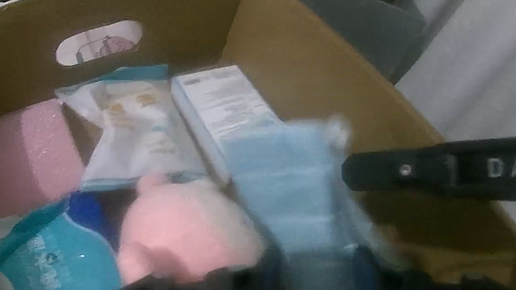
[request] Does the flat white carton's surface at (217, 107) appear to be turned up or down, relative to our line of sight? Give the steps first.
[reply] Normal (right, down, forward): [0.27, -0.61, -0.75]
Result: Up
